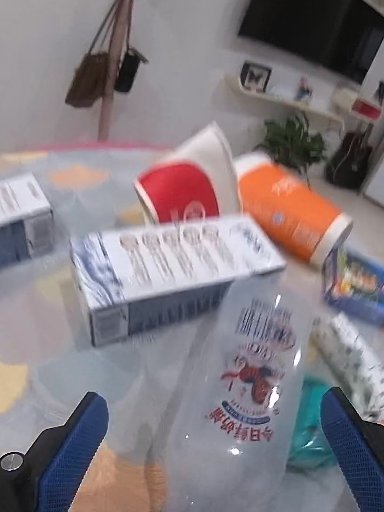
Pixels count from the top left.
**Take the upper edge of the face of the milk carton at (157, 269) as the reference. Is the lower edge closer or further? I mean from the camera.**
Closer.

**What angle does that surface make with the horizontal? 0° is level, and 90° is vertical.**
4°.

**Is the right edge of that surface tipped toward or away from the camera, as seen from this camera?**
Away from the camera.

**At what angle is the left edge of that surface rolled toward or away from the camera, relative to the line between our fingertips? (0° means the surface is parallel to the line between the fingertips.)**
Toward the camera by 18°.

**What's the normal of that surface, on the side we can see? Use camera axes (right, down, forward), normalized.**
(0.27, -0.68, -0.68)

